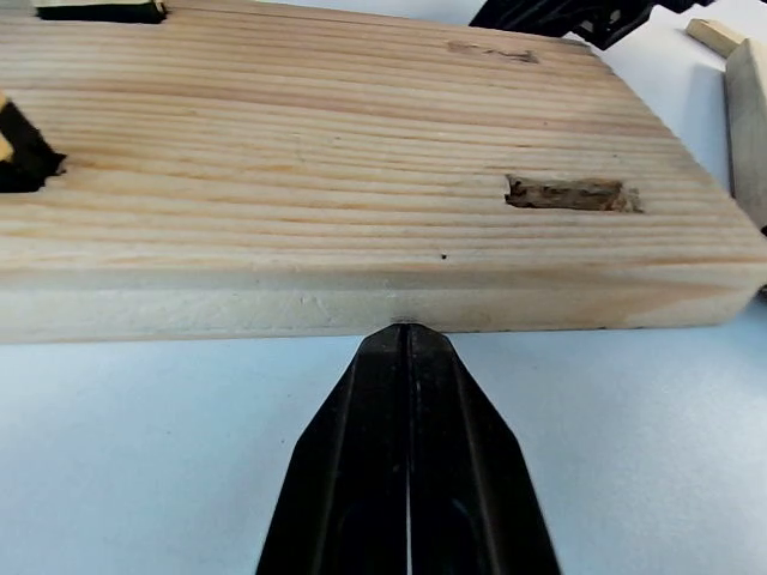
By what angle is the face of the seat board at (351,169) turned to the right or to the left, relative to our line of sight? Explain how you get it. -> Normal (right, down, forward): (0.08, -0.59, -0.81)
Result: right by 3°
